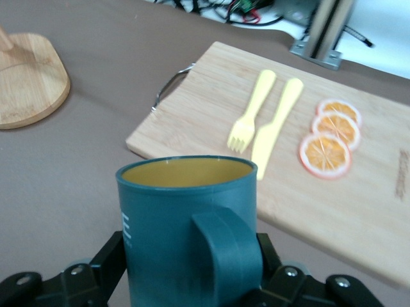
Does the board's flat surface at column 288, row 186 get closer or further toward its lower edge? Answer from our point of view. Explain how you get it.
Normal (right, down, forward): (0.00, -0.53, -0.85)
Result: closer

